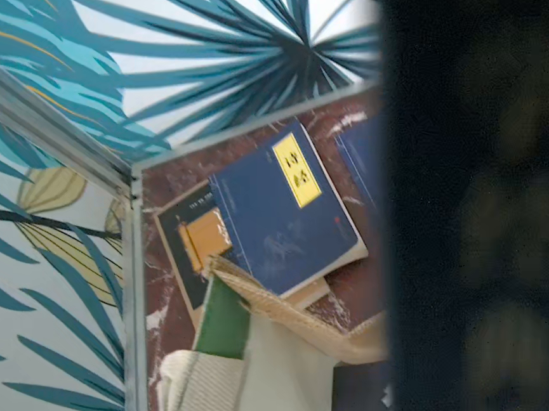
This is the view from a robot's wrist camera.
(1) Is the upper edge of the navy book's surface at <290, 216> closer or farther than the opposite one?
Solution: farther
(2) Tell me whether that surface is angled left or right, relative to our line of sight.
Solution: left
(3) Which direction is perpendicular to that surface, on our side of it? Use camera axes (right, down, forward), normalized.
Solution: [-0.52, -0.44, -0.74]
